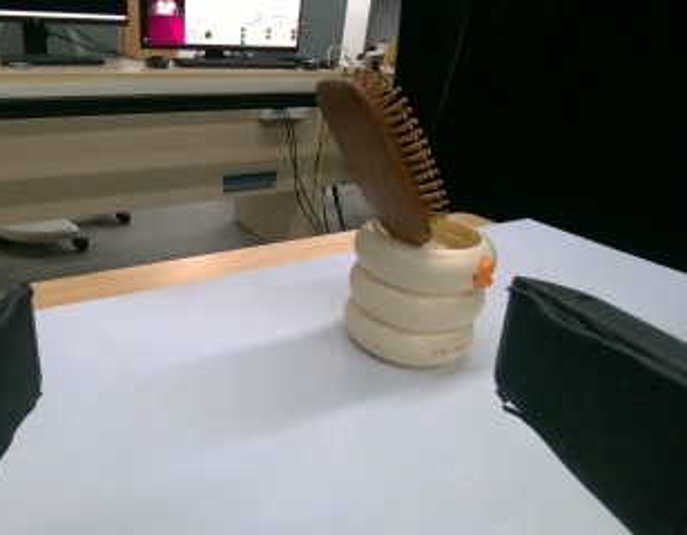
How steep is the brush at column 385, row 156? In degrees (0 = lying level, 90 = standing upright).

55°

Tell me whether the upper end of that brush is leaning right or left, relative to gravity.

Left

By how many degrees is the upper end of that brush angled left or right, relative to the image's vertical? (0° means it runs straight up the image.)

27° left

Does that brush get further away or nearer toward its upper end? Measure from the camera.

Nearer

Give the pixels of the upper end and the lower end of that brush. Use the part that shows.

column 341, row 69 and column 427, row 241

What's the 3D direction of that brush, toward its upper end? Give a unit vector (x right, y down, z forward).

x=-0.44, y=-0.76, z=-0.48

